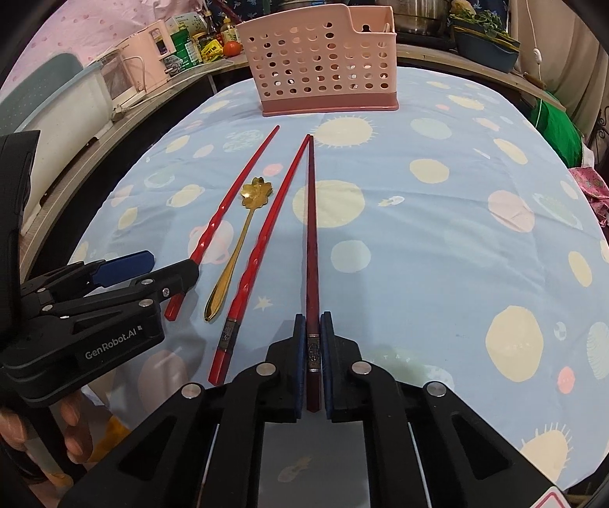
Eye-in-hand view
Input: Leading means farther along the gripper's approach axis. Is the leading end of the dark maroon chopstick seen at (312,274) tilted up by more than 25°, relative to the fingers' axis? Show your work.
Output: Ends: upper (311,136); lower (314,412)
Axis, lower to upper (right, down, forward): x=0.01, y=-0.82, z=0.58
Fingers: x=0.04, y=-0.22, z=0.97
Result: Yes
